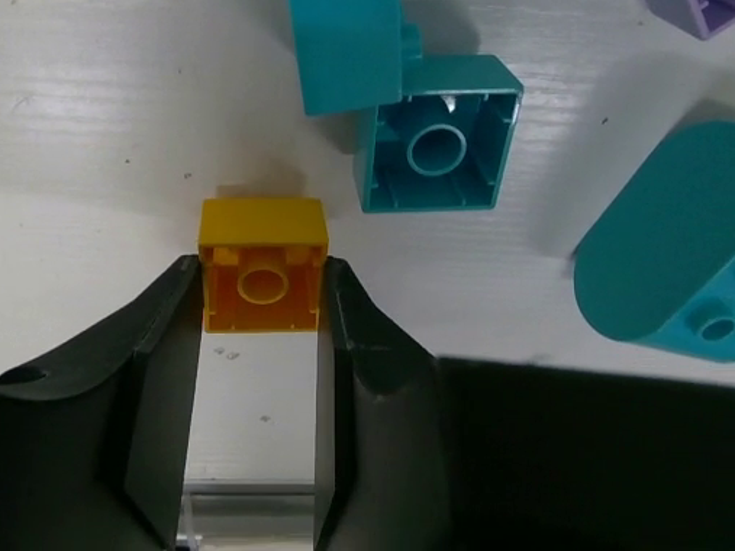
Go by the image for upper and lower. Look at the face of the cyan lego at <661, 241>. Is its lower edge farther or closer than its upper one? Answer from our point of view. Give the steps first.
Normal (right, down, forward): (-0.91, -0.21, -0.36)
Result: closer
